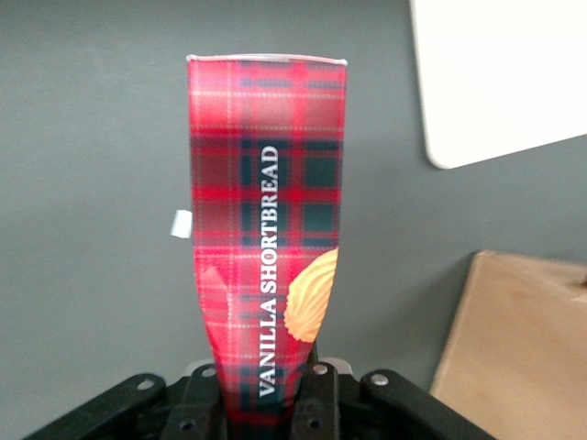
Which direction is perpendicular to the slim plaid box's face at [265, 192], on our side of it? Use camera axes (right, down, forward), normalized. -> (0.03, 0.15, -0.99)
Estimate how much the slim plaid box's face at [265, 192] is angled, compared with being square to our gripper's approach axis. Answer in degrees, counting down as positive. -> 0
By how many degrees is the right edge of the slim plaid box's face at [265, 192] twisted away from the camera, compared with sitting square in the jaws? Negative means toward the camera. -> 2
